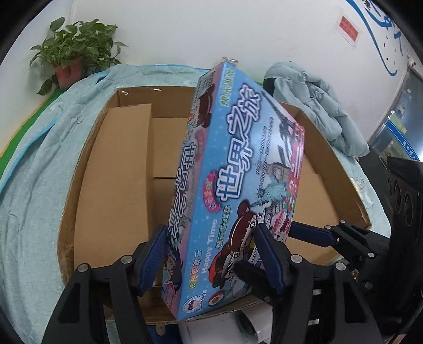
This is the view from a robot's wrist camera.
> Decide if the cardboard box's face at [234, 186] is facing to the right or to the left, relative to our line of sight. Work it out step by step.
Normal (right, down, forward): x=0.55, y=0.05, z=-0.83
Result: Right
